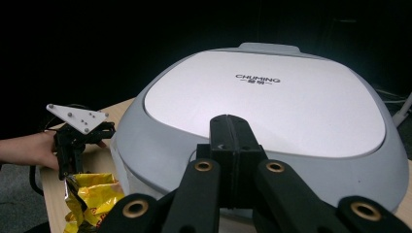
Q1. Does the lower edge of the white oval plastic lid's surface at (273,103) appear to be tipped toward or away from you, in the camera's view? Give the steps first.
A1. Normal (right, down, forward): [-0.03, -0.79, -0.62]
Result: Toward.

